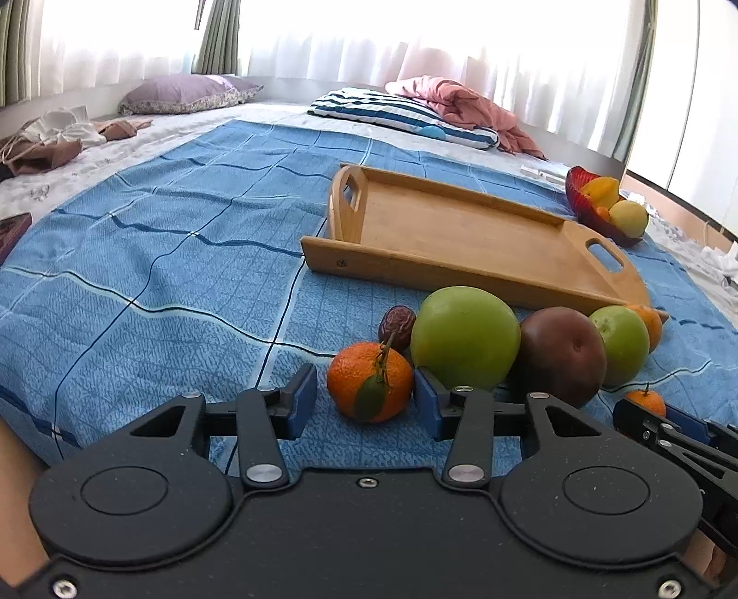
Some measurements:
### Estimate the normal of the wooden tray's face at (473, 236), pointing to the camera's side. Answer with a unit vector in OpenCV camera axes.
(0.19, -0.79, -0.58)

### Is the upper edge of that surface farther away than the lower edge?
Yes.

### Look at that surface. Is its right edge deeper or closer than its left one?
Deeper.

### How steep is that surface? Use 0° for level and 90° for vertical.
1 degree.

